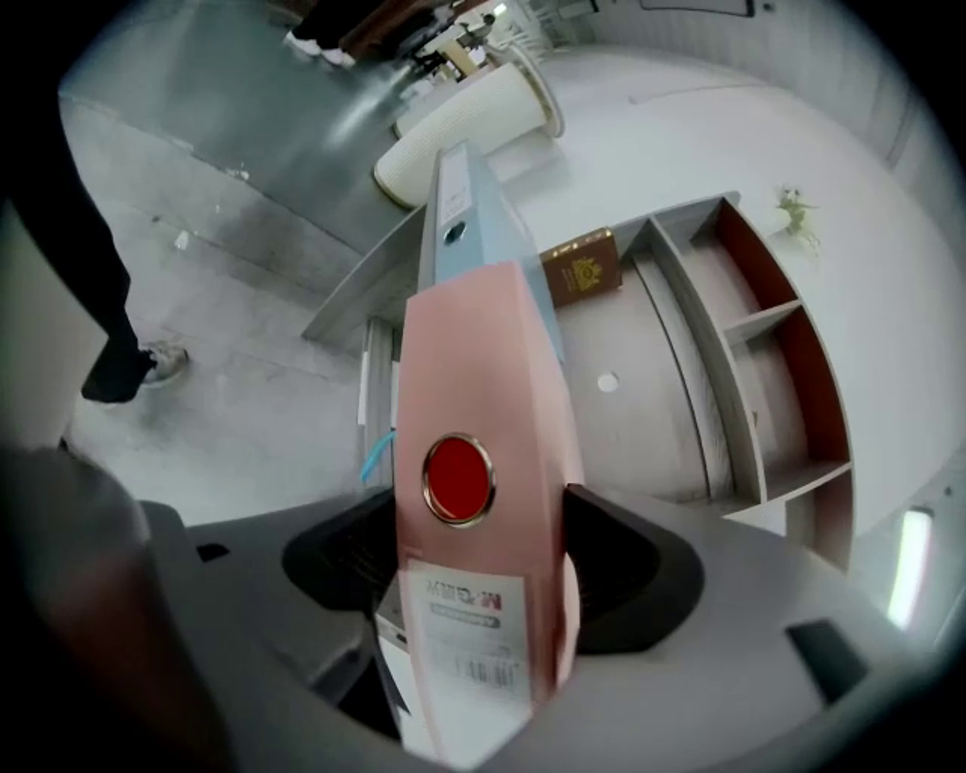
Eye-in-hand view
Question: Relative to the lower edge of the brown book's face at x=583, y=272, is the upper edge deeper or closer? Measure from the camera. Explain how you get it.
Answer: Normal (right, down, forward): [-0.03, 0.88, -0.47]
Result: Closer

